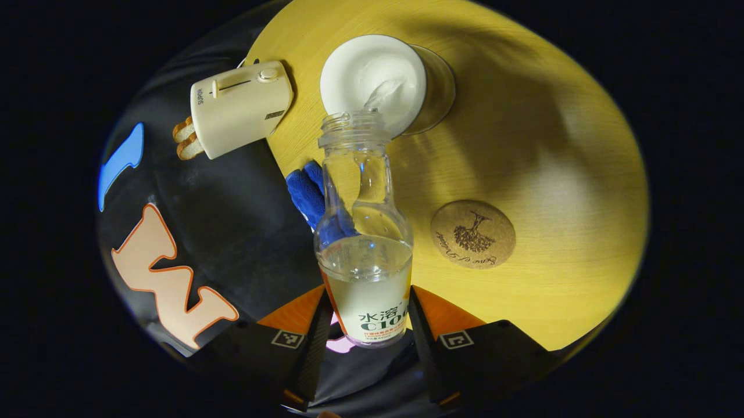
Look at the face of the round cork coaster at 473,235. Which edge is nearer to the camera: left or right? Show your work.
Normal (right, down, forward): (-0.67, 0.49, -0.56)
Result: The right edge
